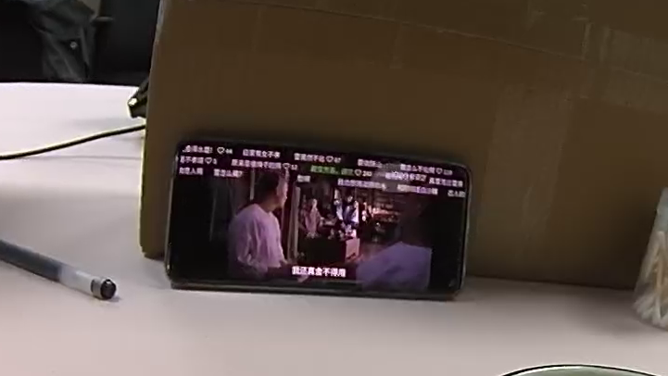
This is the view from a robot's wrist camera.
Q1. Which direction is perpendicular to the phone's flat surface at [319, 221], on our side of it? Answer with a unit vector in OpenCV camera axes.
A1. x=0.16, y=-0.09, z=-0.98

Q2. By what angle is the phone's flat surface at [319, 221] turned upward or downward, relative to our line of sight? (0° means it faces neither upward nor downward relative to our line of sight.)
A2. up by 3°

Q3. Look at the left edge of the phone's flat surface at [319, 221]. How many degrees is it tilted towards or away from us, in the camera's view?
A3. towards by 8°

